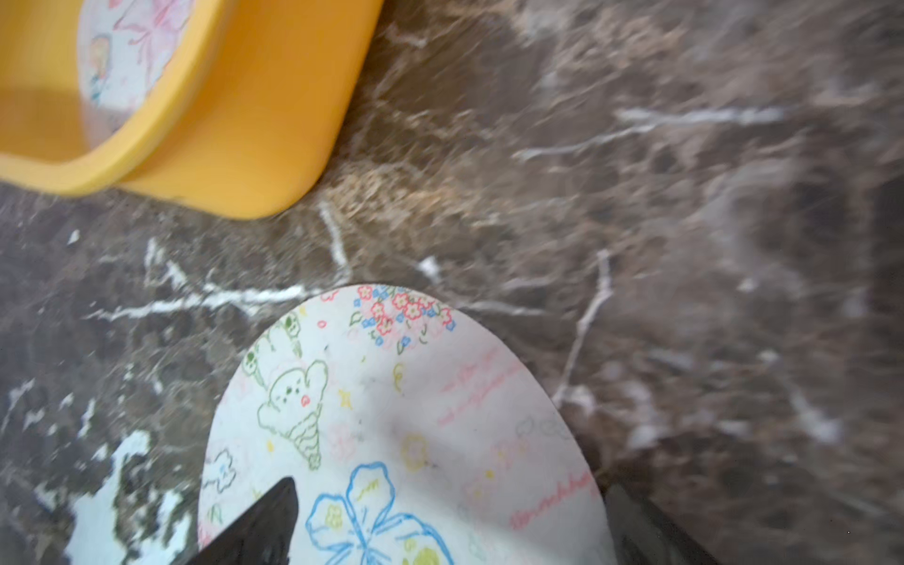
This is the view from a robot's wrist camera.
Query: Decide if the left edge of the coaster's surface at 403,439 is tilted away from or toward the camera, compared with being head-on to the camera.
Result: Away
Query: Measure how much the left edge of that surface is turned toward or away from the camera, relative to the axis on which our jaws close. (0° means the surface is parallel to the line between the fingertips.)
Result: 18° away
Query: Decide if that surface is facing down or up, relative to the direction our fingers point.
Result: Up
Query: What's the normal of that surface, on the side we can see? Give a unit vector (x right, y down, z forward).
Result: (-0.30, -0.16, -0.94)
